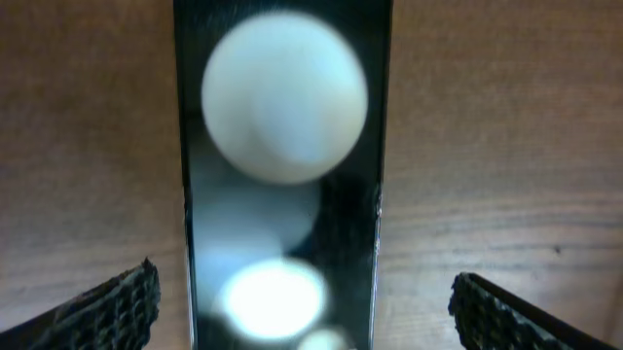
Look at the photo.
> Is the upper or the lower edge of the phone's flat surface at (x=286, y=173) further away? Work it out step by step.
Normal (right, down, forward): x=0.15, y=0.17, z=-0.97
Result: Lower
